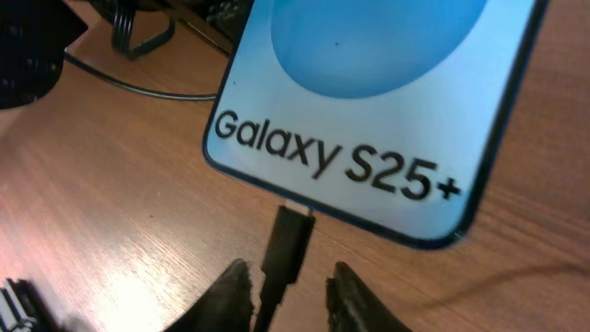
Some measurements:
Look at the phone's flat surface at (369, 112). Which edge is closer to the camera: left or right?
Right.
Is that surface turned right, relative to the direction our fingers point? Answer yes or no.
No.
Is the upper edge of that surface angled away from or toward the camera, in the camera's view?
Away.
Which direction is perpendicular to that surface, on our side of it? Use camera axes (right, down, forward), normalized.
[-0.42, -0.20, -0.88]
